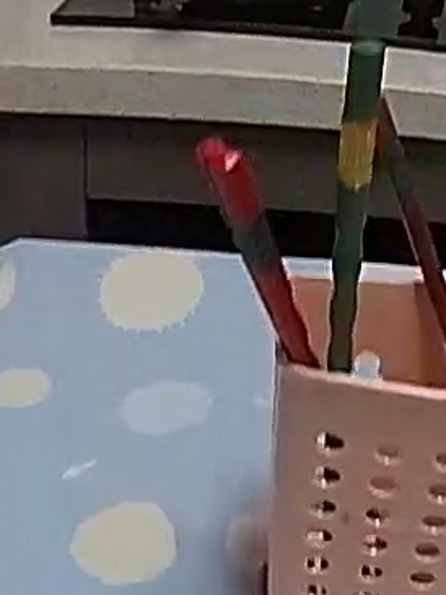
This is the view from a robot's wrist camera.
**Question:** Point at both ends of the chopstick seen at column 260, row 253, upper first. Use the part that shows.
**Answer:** column 215, row 133 and column 307, row 372

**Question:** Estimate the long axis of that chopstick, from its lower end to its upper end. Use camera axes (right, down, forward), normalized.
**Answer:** (-0.31, -0.68, -0.66)

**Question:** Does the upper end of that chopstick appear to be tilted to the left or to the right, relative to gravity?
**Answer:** Left

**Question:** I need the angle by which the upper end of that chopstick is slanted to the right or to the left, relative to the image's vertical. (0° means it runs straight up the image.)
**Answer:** Left by 21 degrees

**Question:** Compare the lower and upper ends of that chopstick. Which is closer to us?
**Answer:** Upper

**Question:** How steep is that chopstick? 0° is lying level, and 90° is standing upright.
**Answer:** 66 degrees

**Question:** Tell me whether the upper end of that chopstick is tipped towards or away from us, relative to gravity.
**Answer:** Towards

